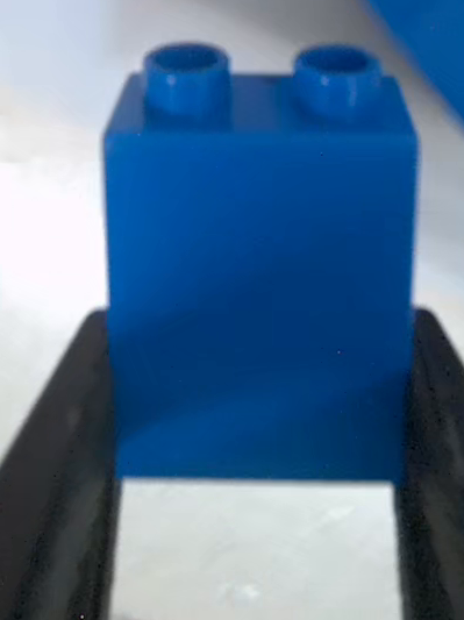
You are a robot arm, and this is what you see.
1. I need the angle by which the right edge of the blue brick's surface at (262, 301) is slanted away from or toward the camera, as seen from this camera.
1 degree toward
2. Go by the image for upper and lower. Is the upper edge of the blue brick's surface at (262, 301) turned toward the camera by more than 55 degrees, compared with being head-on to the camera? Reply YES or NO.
NO
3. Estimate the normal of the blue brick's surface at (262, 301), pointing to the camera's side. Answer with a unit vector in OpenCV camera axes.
(-0.04, 0.56, -0.83)
